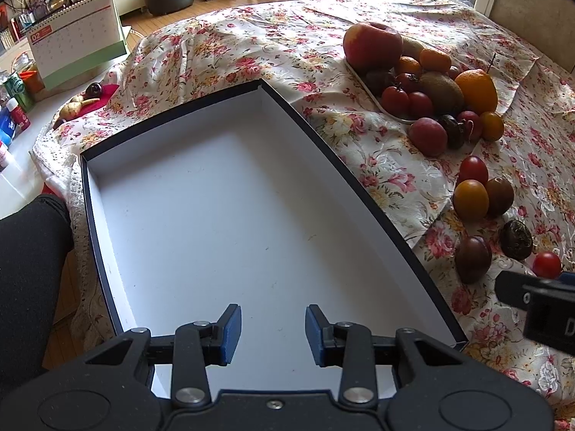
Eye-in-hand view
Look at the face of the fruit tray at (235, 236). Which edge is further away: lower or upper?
upper
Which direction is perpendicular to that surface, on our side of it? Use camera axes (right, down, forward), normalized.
(0.04, -0.50, -0.87)
